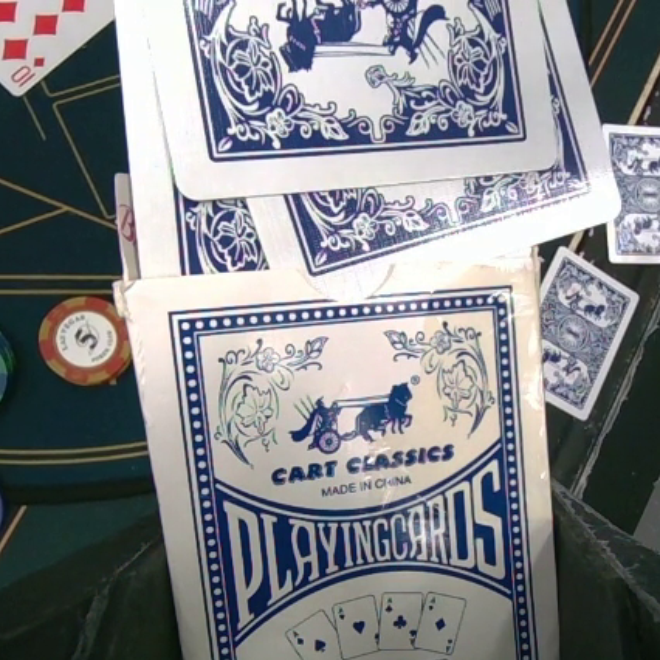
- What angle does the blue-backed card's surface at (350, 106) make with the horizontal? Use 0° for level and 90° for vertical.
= 4°.
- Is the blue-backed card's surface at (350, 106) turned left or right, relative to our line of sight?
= Right.
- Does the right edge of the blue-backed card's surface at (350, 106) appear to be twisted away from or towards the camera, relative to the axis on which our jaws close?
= Away.
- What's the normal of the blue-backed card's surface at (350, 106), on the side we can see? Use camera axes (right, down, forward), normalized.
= (0.18, -0.03, -0.98)
